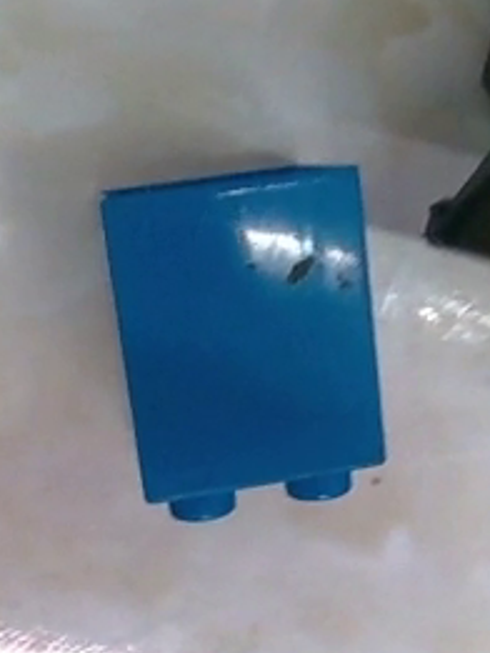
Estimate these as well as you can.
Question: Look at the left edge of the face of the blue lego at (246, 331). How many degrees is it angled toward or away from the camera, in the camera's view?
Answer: Toward by 8 degrees

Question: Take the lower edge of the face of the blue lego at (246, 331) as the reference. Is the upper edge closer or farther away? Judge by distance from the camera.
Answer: Closer

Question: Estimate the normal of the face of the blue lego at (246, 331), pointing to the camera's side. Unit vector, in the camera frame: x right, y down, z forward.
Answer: (0.14, 0.14, -0.98)

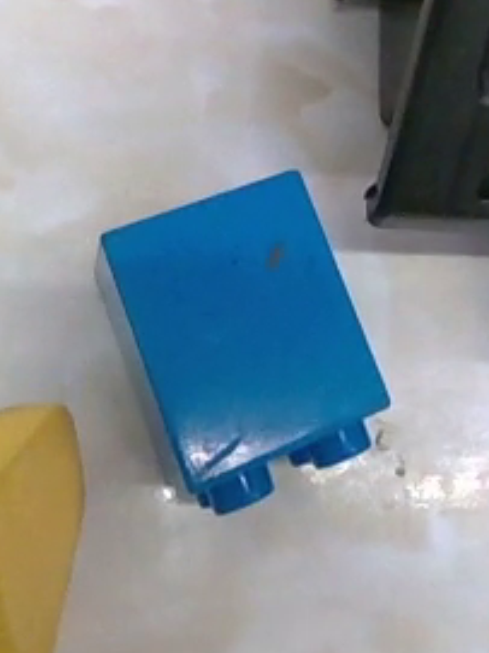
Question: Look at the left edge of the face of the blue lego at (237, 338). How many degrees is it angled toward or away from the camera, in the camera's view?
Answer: Toward by 7 degrees

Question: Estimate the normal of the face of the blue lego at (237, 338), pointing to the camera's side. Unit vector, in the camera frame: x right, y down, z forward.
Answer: (0.13, -0.13, -0.98)

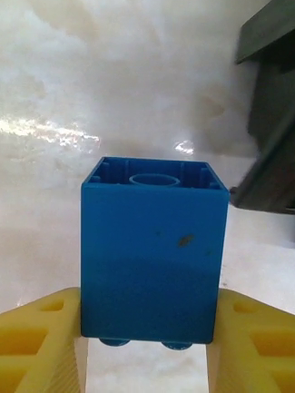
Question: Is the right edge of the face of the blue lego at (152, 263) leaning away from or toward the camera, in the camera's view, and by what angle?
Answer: Toward by 1 degree

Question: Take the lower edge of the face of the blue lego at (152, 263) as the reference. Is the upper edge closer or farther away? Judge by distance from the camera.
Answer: Closer

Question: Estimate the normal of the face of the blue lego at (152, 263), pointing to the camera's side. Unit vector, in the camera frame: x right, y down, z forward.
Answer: (-0.04, 0.24, -0.97)

